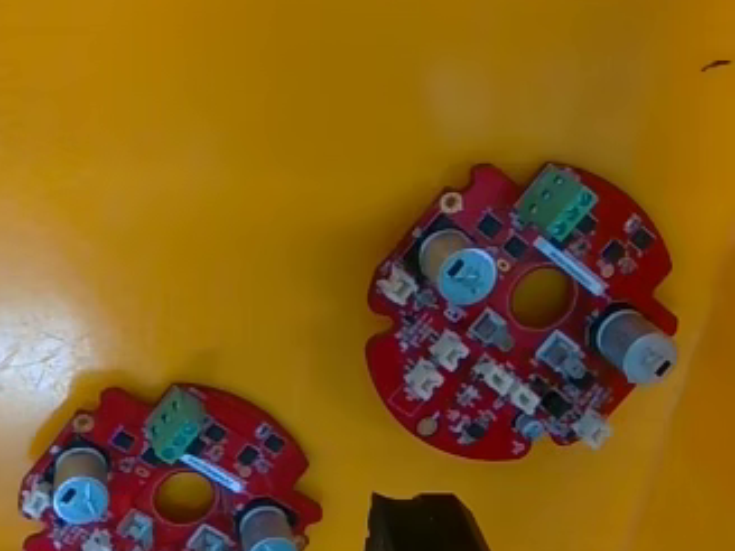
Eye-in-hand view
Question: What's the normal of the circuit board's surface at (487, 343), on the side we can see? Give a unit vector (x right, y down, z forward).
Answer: x=0.31, y=0.43, z=-0.85

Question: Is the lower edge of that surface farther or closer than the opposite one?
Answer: Farther.

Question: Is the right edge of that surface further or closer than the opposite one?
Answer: Further.

